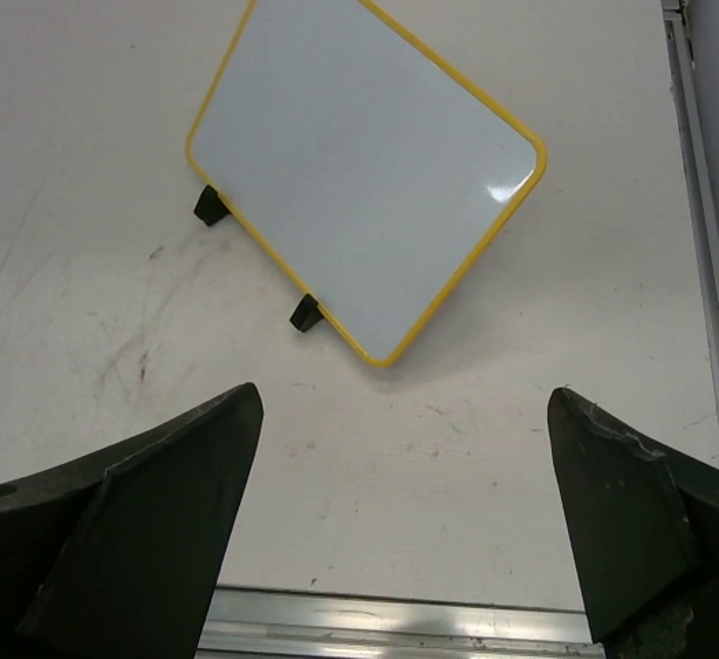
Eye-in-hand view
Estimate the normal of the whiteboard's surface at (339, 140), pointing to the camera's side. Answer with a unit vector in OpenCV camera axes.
x=-0.53, y=0.13, z=-0.83

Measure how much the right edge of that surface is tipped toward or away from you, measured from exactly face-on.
35 degrees toward

